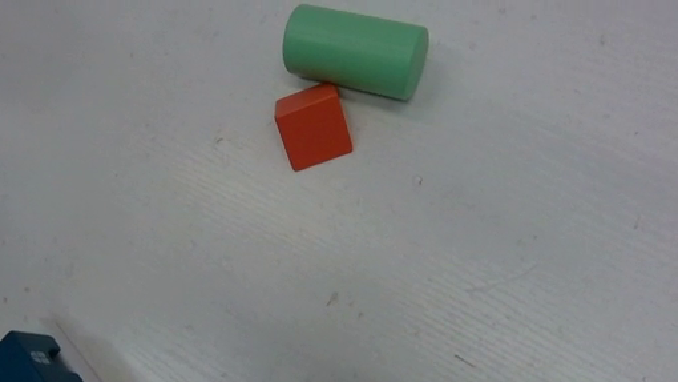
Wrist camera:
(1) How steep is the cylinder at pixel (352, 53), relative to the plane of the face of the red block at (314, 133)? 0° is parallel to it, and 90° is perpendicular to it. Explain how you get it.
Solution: Ends: left (283, 37); right (422, 69)
Axis, right to left (right, down, forward): x=-0.92, y=-0.30, z=0.25
Other normal: x=0.17, y=0.40, z=-0.90
Result: 30 deg
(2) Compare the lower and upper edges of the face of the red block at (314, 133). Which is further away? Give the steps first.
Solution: Normal (right, down, forward): x=0.17, y=0.40, z=-0.90
Result: The lower edge
